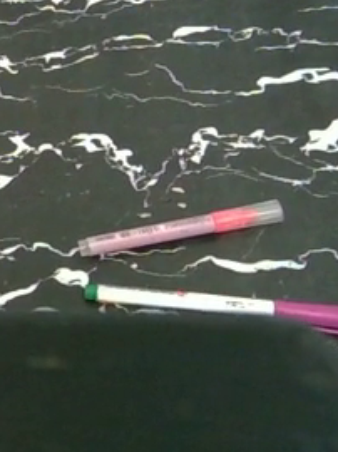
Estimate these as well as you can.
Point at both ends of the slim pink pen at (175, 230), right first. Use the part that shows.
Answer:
(282, 210) and (78, 249)
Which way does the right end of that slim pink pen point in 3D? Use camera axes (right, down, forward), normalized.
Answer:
[0.95, -0.22, 0.20]
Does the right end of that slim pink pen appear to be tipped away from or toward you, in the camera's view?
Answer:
Away.
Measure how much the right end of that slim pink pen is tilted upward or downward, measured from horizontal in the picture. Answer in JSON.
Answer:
{"direction": "up", "degrees": 11}
